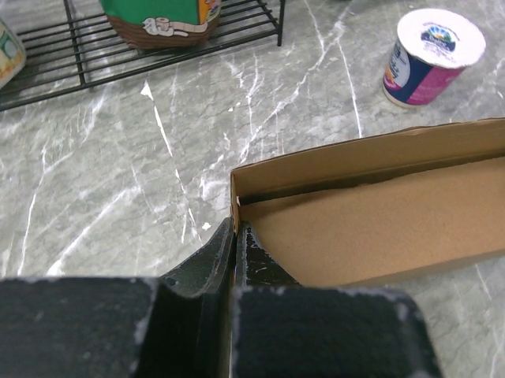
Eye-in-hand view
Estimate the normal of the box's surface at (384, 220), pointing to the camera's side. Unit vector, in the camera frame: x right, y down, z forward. [0.03, -0.40, -0.92]
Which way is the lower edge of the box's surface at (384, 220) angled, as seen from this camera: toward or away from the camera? Toward
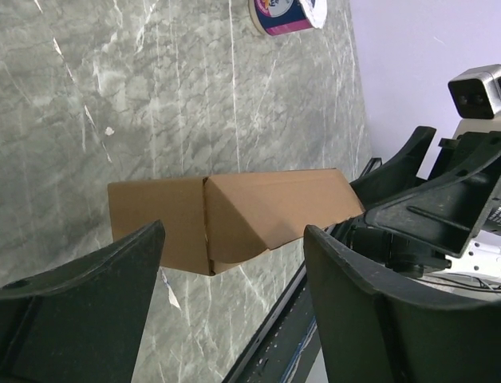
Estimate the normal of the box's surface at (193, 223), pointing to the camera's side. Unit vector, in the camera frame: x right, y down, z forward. [-0.57, 0.07, -0.82]
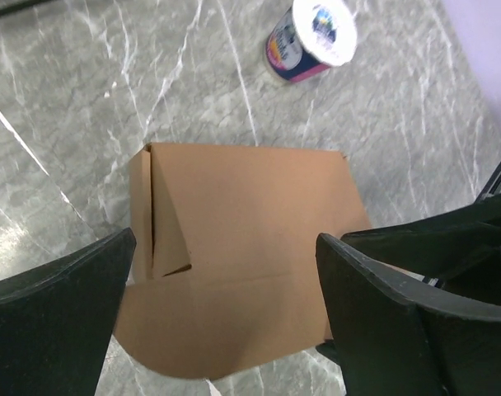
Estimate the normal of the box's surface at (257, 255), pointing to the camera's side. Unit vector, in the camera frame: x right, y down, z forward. [0.50, -0.52, -0.69]
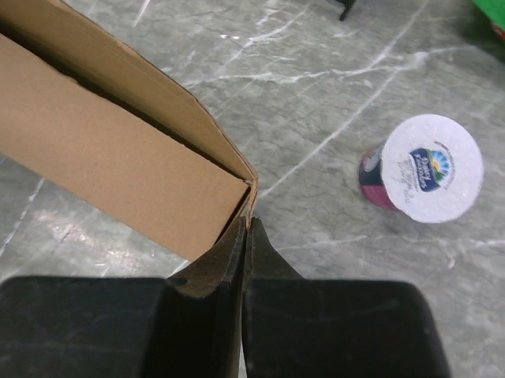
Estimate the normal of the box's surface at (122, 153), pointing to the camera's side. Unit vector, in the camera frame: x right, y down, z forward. [0.04, 0.01, -1.00]
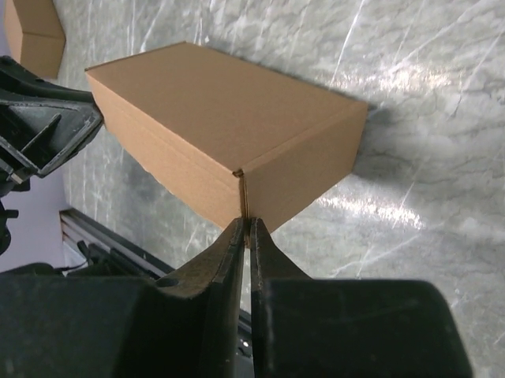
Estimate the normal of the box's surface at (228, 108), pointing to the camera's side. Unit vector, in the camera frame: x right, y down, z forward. [-0.04, -0.75, -0.66]
